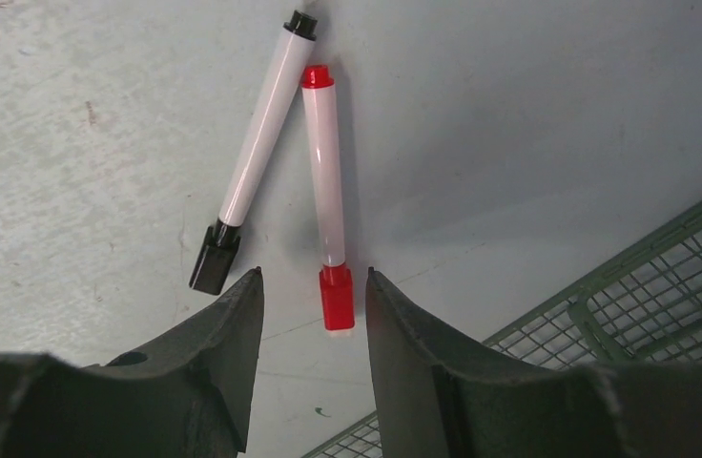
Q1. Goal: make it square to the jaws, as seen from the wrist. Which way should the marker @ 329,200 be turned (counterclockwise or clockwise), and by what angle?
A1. turn it clockwise by 5 degrees

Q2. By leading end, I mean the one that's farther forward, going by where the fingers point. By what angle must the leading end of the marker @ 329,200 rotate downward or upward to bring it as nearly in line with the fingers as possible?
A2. turn it downward by 72 degrees

